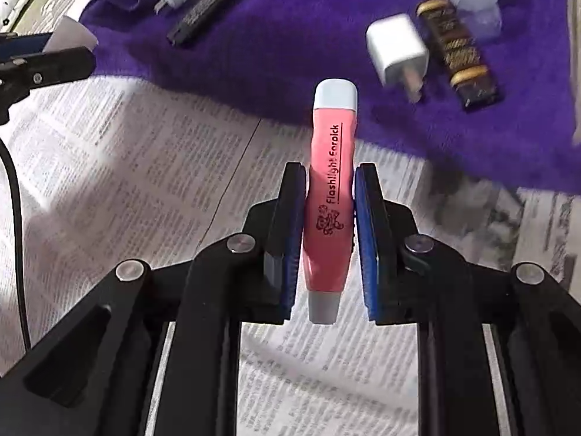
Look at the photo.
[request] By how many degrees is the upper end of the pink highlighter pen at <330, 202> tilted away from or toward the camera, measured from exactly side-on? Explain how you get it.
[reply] Ends: upper <337, 79>; lower <322, 324>
Axis, lower to upper (right, down, forward): (0.09, -0.99, 0.05)
Result: away by 7 deg
